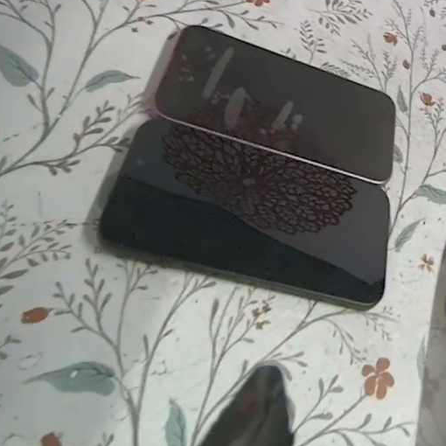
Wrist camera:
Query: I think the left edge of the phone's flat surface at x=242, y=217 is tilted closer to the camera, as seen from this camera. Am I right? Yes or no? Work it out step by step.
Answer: Normal (right, down, forward): x=0.21, y=-0.46, z=-0.86
Result: Yes.
